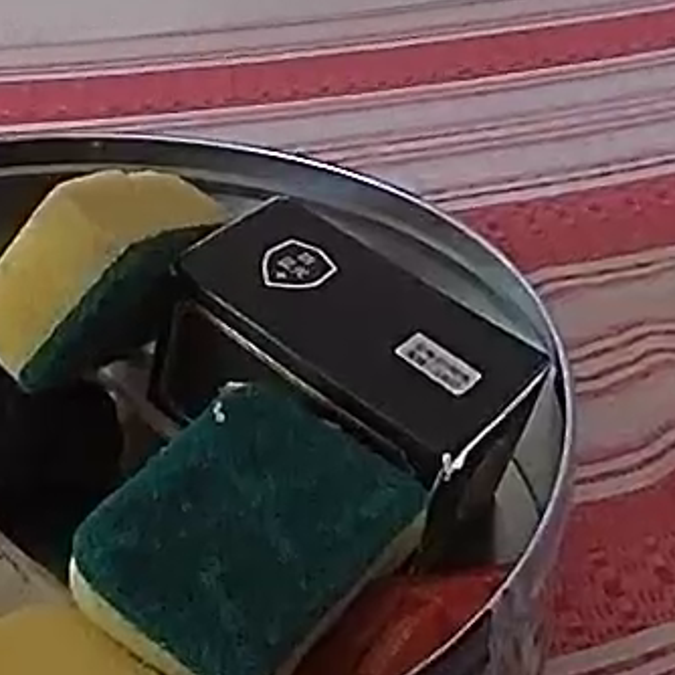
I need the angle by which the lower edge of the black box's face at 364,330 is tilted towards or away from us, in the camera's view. Towards us by 42°.
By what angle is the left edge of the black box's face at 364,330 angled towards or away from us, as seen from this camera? Towards us by 8°.
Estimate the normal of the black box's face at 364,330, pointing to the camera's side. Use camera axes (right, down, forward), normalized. x=0.10, y=-0.66, z=-0.75
